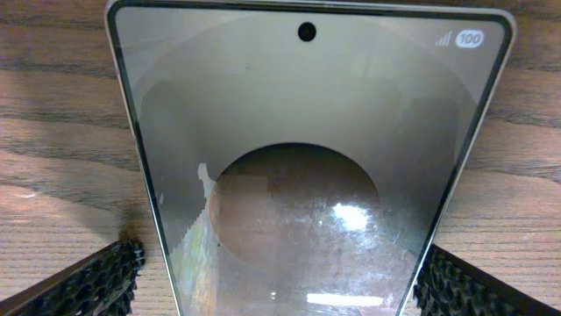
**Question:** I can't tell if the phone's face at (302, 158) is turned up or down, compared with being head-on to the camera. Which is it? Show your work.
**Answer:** Normal (right, down, forward): x=-0.04, y=0.52, z=-0.86
Result: Down.

